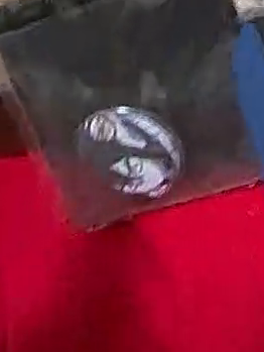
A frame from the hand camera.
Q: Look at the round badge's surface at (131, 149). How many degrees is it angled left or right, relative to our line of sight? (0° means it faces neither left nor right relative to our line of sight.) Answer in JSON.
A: {"direction": "right", "degrees": 3}
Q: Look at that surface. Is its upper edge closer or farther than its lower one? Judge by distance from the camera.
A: Closer.
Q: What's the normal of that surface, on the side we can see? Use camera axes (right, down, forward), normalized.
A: (0.04, 0.63, -0.78)
